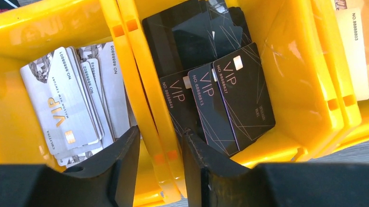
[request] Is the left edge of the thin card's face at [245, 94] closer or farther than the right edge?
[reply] Closer
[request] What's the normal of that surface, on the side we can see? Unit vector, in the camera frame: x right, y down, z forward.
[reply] (0.46, -0.05, -0.89)
